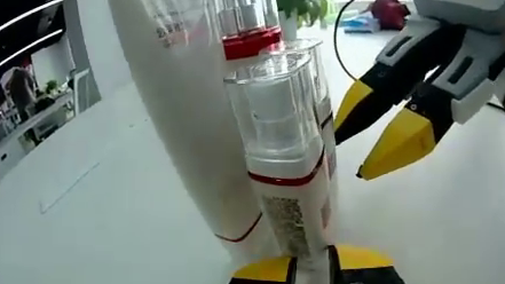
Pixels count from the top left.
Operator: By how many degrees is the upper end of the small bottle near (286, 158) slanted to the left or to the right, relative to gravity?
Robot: 0°
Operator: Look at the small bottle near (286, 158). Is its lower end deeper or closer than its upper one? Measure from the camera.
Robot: deeper
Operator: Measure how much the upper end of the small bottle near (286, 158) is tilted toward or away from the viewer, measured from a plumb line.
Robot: away from the viewer by 4°
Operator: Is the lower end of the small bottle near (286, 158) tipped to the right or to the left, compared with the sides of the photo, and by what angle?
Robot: to the right by 12°
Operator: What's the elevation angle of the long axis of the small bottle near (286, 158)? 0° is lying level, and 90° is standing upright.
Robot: 86°
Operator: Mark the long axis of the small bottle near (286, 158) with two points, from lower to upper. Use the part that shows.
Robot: (308, 258) and (266, 56)
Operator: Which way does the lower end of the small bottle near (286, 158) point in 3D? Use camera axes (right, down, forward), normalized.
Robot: (0.23, 0.87, 0.44)
